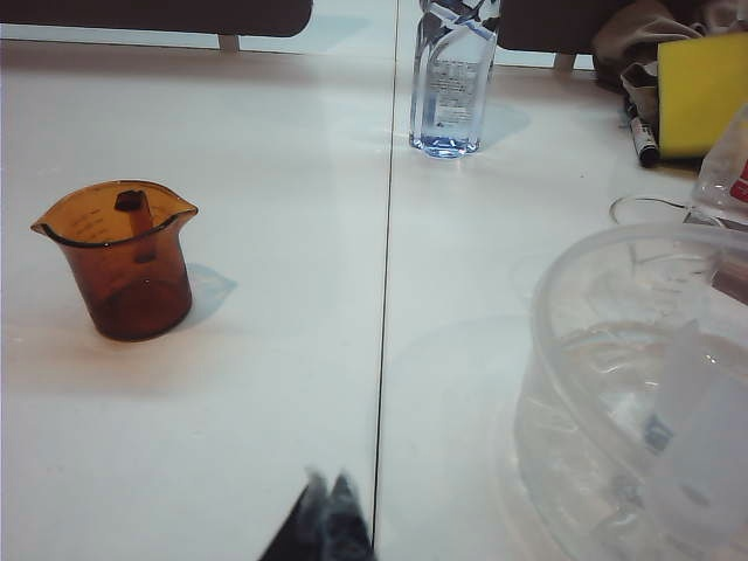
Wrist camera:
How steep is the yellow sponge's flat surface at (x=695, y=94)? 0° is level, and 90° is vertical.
48 degrees

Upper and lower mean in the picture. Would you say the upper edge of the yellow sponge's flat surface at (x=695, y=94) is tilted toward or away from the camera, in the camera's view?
Away from the camera

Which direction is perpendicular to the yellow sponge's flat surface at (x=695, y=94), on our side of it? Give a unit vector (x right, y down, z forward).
x=-0.48, y=-0.18, z=-0.86

